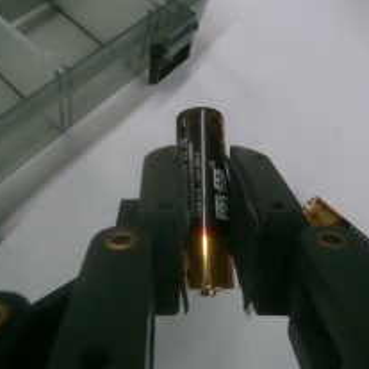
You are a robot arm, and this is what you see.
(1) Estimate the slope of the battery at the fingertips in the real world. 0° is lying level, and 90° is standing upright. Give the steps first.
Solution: Ends: upper (198, 107); lower (211, 295)
Axis, lower to upper (right, down, forward): [-0.05, -0.96, 0.27]
Up: [0.26, -0.37, -0.89]
Result: 6 degrees.
